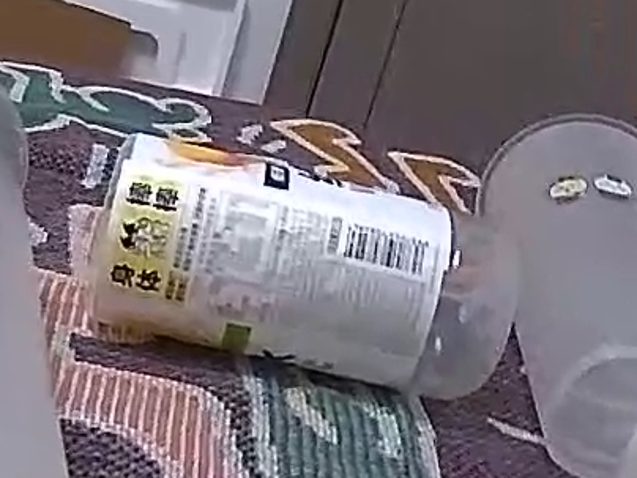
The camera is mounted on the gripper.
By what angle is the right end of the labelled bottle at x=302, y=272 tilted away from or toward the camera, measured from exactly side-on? 7° away
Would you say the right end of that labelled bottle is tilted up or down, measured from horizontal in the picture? Down
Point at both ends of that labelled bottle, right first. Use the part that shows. x=512, y=325 and x=91, y=223
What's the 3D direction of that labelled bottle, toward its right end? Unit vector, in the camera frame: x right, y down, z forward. x=0.96, y=0.24, z=0.13
